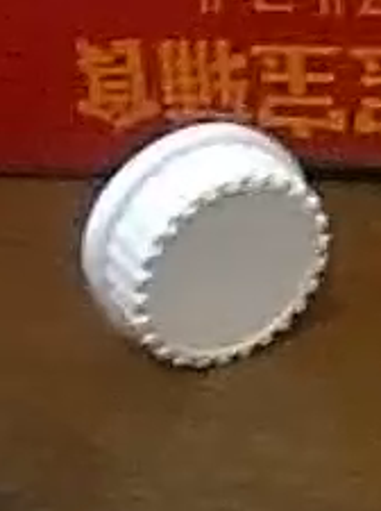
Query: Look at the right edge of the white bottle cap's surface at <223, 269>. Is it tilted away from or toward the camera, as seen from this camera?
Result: Away
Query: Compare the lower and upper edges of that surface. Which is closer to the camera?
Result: Upper
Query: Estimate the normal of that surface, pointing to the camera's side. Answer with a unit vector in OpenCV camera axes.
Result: x=0.44, y=0.45, z=-0.78
